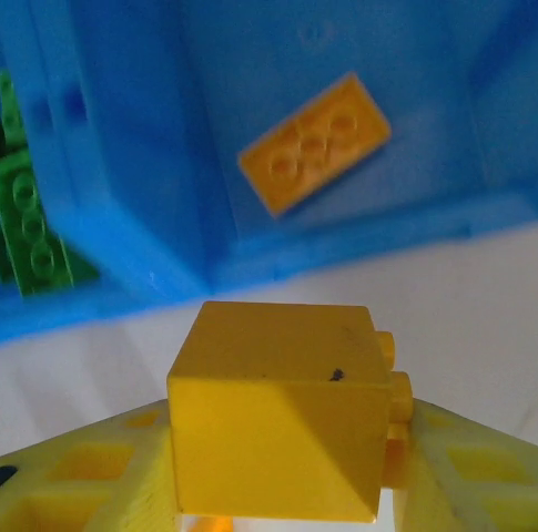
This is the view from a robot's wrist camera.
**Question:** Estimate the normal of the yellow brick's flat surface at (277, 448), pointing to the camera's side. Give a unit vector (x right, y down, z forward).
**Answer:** [-0.05, 0.32, -0.95]

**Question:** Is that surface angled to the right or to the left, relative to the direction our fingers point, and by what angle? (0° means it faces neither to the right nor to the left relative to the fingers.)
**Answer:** 1 deg to the left

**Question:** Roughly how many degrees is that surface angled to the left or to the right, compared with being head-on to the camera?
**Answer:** 2 deg to the left

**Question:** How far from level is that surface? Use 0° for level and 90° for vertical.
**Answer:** 16 deg

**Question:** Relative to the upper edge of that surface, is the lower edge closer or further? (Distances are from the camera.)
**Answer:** Further

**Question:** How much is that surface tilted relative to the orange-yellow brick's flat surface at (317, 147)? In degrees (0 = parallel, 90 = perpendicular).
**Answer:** 20 deg

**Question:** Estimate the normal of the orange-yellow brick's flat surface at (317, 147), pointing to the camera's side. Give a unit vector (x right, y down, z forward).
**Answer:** [-0.18, 0.00, -0.98]

